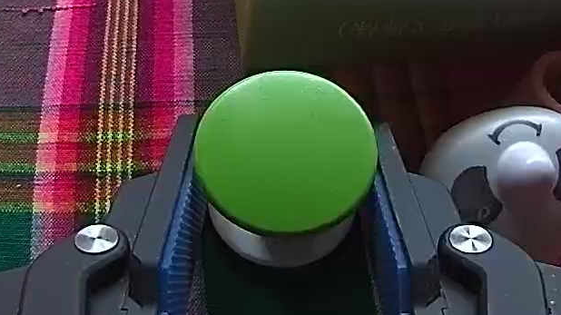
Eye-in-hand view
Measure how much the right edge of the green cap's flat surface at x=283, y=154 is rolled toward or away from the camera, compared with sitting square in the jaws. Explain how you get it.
Normal (right, down, forward): x=0.00, y=-0.35, z=-0.94
Line between the fingertips: x=1.00, y=0.00, z=0.02
Result: 1 degree toward
